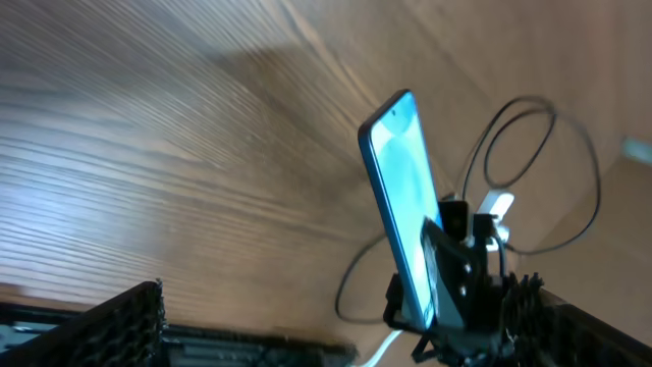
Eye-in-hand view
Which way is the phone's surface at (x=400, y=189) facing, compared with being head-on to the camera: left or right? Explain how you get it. Normal (right, down, forward): (0.75, 0.03, -0.66)
Result: Right
